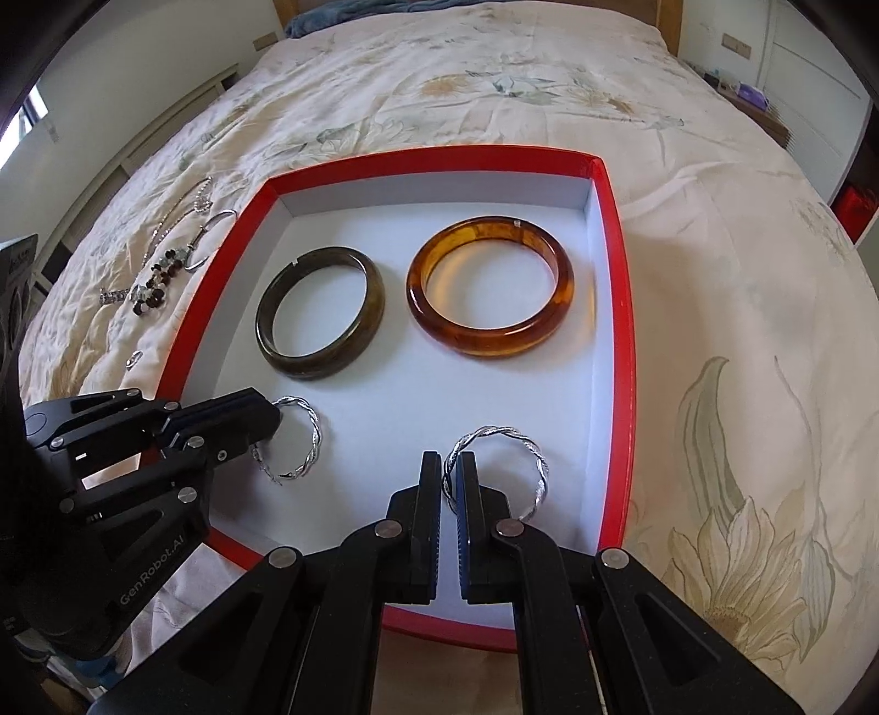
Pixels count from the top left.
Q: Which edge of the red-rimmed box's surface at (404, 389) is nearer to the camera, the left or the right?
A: Right
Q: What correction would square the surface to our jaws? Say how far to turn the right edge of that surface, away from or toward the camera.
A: Turn it 9° away from the camera
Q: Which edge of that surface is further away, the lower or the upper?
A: Upper
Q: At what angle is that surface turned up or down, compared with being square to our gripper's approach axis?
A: 36° up
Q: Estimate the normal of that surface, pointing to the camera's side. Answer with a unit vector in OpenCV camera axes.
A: (-0.17, -0.40, -0.90)
